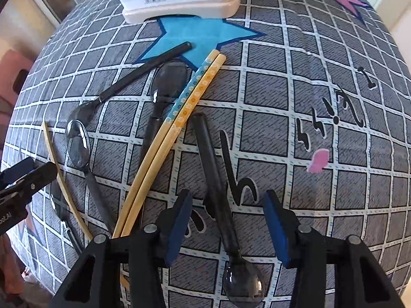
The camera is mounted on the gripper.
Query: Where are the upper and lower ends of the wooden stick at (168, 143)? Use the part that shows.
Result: (223, 54) and (124, 237)
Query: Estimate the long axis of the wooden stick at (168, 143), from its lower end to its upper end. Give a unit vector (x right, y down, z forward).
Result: x=0.46, y=-0.88, z=0.14
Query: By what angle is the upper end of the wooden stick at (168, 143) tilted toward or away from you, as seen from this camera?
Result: away by 8°
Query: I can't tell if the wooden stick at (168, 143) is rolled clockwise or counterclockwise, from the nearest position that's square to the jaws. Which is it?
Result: CW
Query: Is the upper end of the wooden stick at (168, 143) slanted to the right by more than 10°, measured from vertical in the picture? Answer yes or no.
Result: yes
